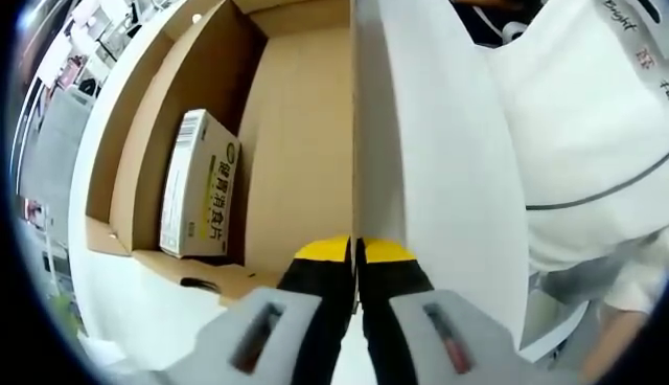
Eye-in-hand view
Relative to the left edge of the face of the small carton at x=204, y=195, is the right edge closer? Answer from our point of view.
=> no
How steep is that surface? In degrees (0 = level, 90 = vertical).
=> 90 degrees
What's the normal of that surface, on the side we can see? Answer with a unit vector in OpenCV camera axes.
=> [0.98, 0.02, -0.18]
